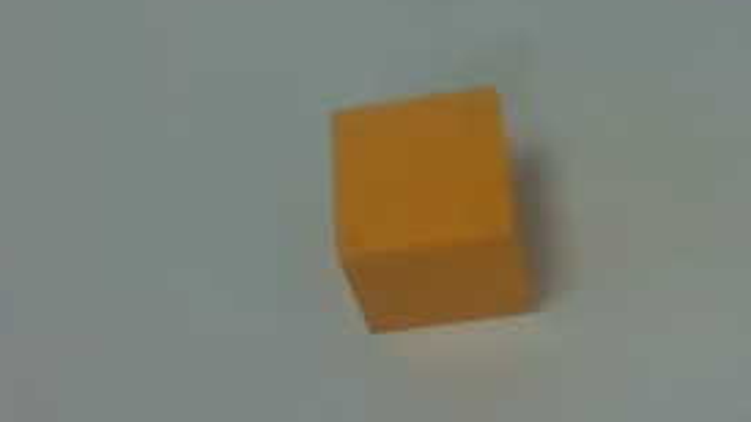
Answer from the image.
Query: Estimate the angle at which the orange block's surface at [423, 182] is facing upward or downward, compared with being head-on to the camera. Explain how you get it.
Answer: Normal (right, down, forward): (-0.17, -0.49, -0.85)
Result: 31 deg up
